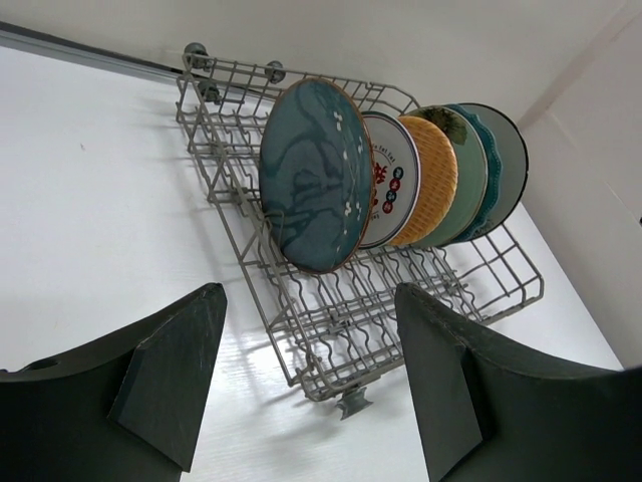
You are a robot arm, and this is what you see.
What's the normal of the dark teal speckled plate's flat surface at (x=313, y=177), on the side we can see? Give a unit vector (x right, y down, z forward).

[-0.77, 0.14, -0.63]

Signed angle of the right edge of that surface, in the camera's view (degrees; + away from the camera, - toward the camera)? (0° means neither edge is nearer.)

-51

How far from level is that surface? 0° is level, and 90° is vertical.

88°.

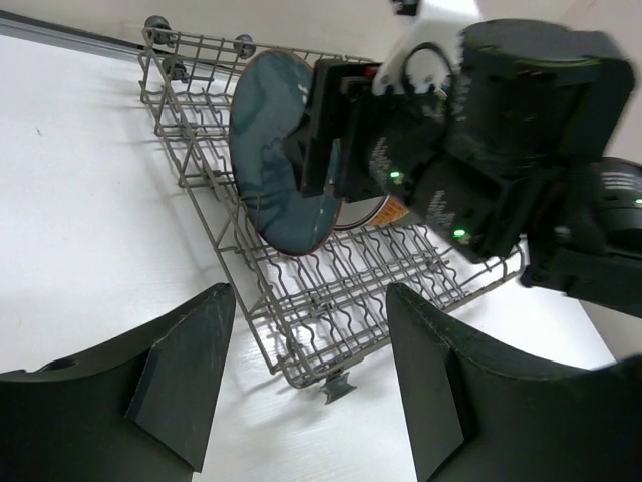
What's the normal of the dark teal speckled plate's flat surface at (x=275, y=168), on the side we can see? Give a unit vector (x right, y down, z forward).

[-0.70, 0.25, -0.67]

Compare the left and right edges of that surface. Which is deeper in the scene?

The left edge.

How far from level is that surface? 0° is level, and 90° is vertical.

88°.

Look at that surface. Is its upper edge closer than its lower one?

Yes.

